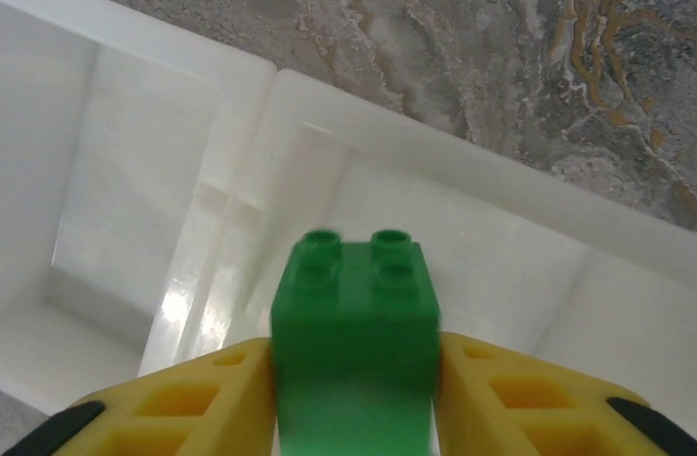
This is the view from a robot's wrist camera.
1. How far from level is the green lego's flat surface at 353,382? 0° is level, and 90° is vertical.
12°.
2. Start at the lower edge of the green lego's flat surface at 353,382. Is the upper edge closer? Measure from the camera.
Yes.
